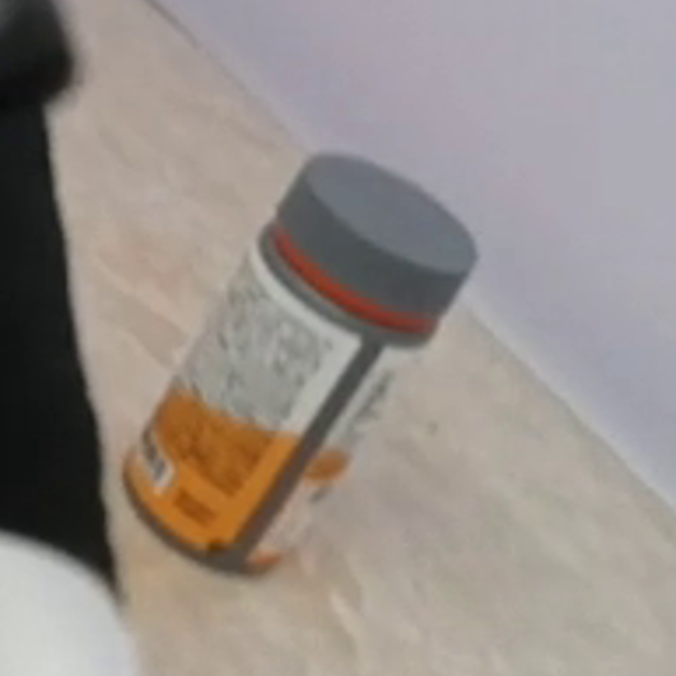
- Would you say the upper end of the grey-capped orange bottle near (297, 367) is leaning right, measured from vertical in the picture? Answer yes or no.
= yes
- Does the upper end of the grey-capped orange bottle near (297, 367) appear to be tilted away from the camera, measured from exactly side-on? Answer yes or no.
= no
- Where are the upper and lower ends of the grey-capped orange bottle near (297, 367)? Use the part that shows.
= (401, 180) and (189, 552)
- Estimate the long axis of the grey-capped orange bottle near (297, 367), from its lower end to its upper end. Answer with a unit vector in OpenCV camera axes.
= x=0.45, y=-0.79, z=-0.41
